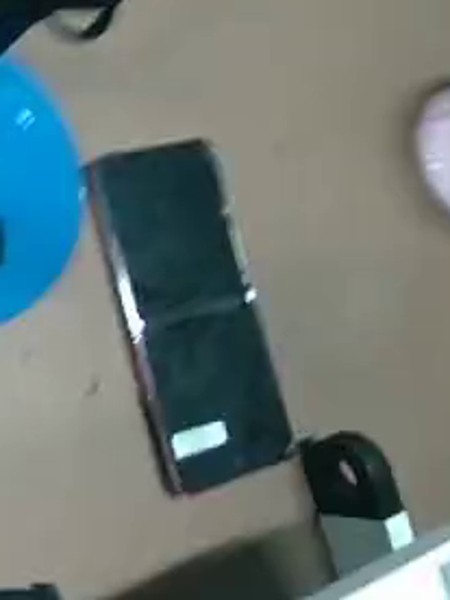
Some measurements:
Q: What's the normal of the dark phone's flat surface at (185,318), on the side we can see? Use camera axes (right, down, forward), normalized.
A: (0.62, -0.20, -0.76)
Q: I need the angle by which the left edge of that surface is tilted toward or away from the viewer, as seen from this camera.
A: Toward by 37°
